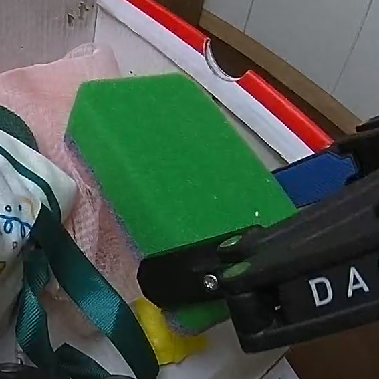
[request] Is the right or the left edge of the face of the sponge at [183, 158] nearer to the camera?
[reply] left
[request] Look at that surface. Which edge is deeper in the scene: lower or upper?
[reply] upper
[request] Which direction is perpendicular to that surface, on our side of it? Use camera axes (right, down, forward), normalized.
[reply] (0.41, -0.60, -0.69)
